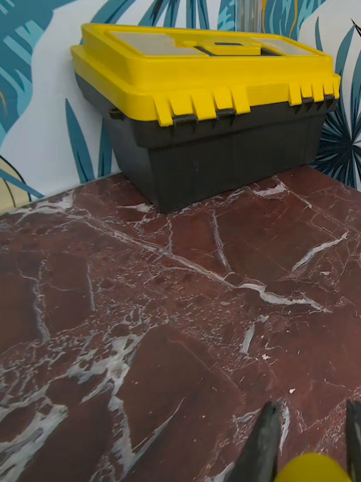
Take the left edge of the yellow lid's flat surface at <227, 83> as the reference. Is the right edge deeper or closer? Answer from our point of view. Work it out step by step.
Normal (right, down, forward): (0.36, 0.05, -0.93)
Result: Deeper.
